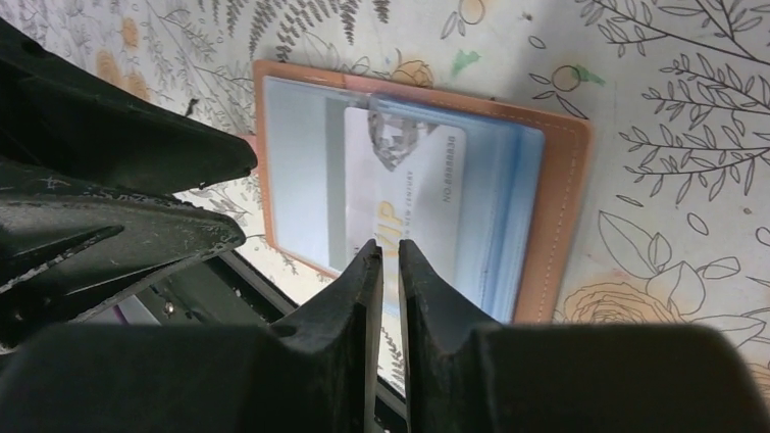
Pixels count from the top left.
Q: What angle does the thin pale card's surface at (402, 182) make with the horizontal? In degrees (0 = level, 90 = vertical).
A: 4°.
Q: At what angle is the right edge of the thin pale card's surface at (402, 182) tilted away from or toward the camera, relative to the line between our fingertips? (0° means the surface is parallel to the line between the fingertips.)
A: Toward by 38°.
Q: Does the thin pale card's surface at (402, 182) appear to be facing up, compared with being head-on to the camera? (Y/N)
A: N
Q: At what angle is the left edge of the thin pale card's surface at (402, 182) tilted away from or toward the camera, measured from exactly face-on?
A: Away by 38°.
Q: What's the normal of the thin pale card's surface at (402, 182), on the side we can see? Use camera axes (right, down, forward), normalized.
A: [-0.64, 0.27, -0.72]
